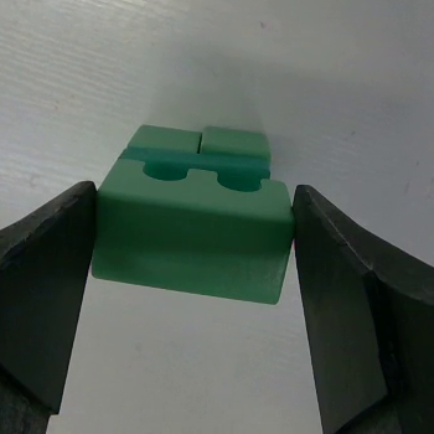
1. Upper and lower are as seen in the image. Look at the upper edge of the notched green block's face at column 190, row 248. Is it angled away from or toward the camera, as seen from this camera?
toward
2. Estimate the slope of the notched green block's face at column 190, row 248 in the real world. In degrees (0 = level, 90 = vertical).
3 deg
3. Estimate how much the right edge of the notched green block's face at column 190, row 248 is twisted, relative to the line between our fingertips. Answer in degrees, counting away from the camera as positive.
-1
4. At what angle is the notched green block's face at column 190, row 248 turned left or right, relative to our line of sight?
left by 5 deg
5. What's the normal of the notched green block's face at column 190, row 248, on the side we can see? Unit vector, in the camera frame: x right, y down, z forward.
[-0.02, 0.40, -0.92]
